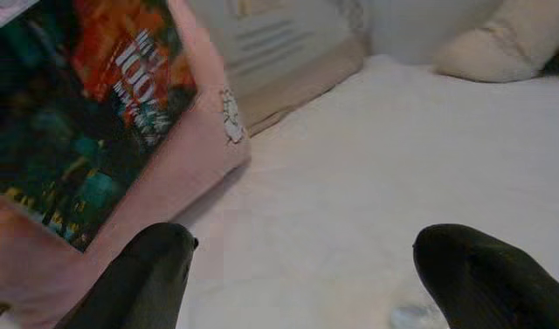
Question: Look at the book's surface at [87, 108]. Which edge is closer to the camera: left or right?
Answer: the left edge

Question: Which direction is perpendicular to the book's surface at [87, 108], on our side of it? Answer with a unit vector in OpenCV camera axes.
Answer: x=0.89, y=0.07, z=-0.44

